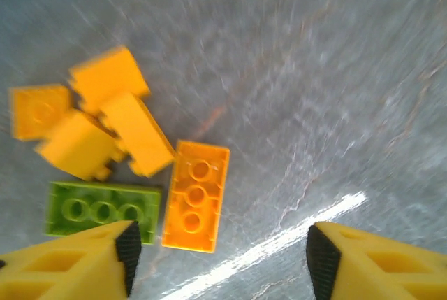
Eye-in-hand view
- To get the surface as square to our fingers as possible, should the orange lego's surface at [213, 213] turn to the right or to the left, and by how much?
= Turn it 6 degrees left.
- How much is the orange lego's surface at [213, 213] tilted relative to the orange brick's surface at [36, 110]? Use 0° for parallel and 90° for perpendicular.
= 4 degrees.
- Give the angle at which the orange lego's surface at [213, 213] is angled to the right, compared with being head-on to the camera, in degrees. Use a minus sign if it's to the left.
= 2
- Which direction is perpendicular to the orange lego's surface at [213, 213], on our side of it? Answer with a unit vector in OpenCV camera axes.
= (0.08, -0.02, -1.00)
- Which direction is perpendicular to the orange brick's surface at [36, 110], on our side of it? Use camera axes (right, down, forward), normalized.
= (0.12, 0.03, -0.99)
